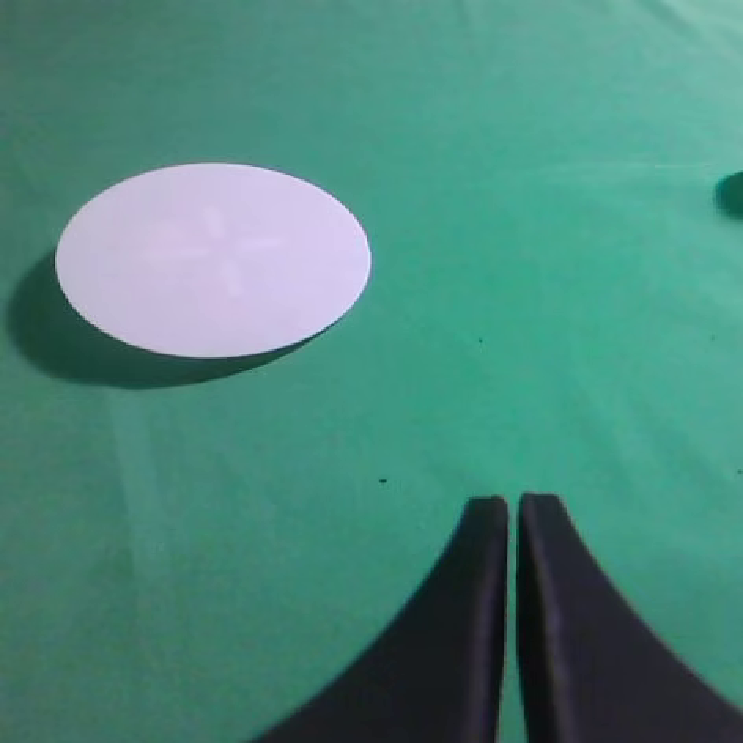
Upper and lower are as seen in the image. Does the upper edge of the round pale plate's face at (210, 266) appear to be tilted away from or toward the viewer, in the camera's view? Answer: away
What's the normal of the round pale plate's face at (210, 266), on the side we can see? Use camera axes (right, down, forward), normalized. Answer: [0.02, -0.64, -0.76]
